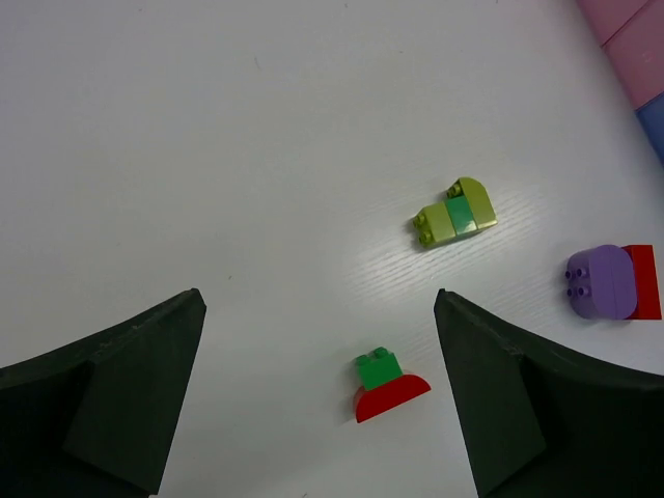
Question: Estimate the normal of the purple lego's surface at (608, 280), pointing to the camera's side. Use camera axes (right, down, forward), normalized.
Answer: (0.01, -0.17, -0.98)

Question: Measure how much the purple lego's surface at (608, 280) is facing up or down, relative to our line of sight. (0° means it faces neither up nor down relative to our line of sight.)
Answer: 8 deg up

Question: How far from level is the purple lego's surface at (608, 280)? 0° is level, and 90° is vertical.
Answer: 1 deg

